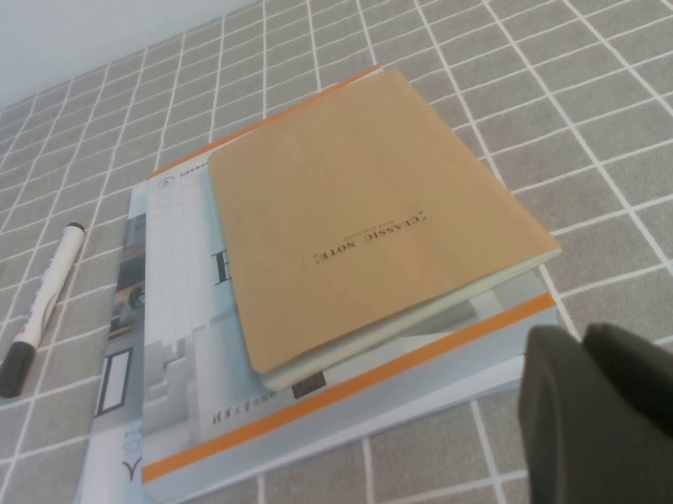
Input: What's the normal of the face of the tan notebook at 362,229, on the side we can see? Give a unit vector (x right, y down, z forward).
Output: [-0.37, -0.70, -0.61]
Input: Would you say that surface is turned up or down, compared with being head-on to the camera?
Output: up
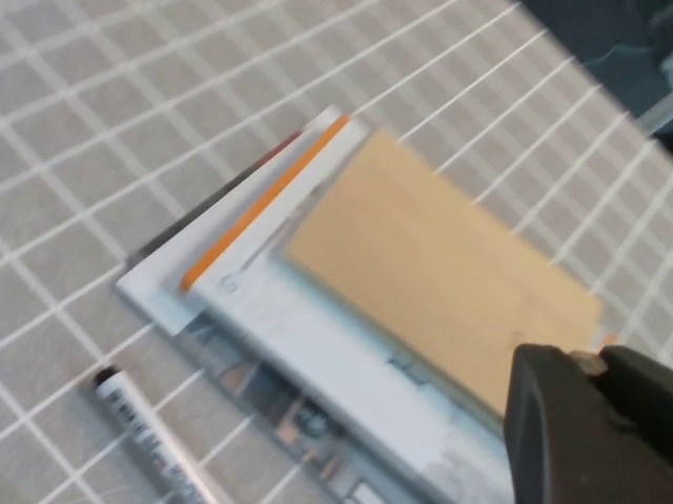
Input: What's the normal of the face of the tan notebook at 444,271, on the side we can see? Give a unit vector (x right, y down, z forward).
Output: [0.38, -0.45, -0.81]
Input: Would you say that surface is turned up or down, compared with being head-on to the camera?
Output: up
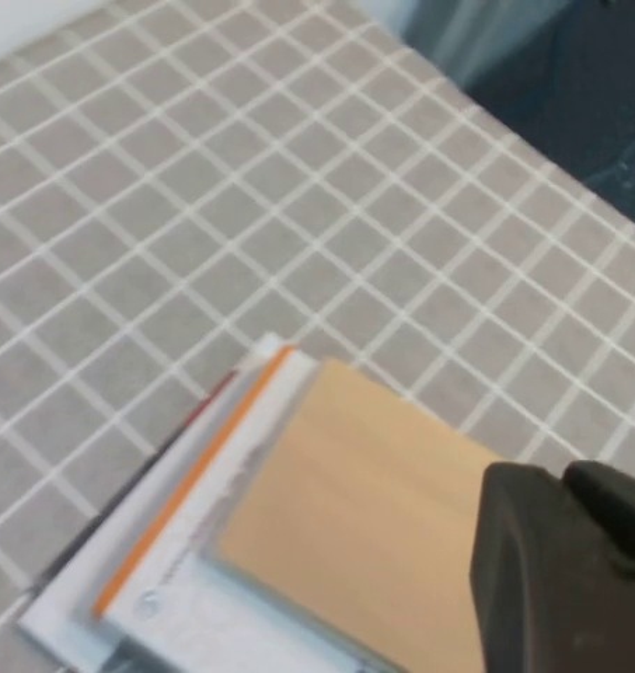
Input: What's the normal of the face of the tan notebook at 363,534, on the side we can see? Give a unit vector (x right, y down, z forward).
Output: [0.26, -0.52, -0.81]
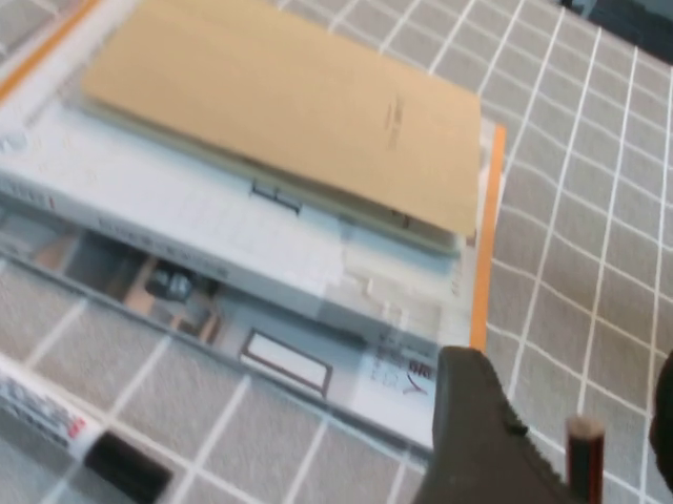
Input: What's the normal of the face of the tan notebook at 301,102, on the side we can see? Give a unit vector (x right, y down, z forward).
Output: [0.31, -0.60, -0.74]
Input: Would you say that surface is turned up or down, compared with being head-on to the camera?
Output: up
